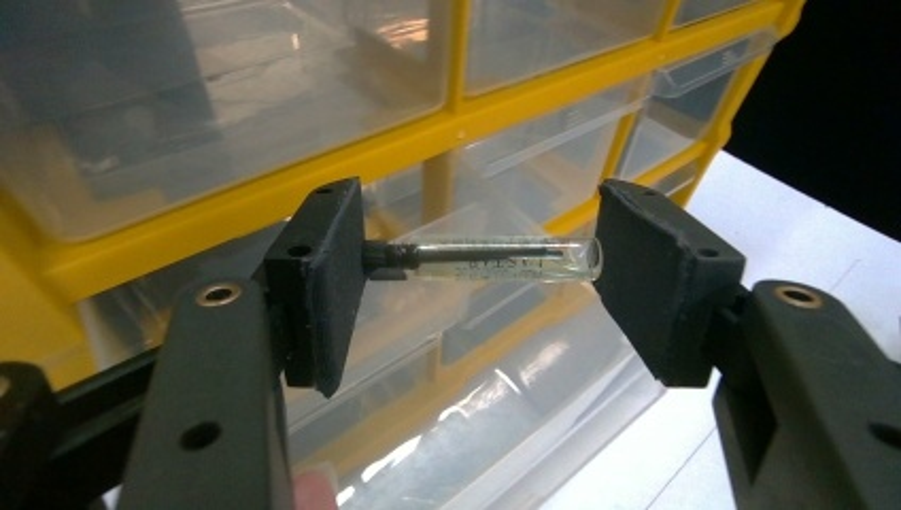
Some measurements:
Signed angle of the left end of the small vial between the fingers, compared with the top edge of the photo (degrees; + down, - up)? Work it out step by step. Ends: left (366, 255); right (600, 263)
Result: -2
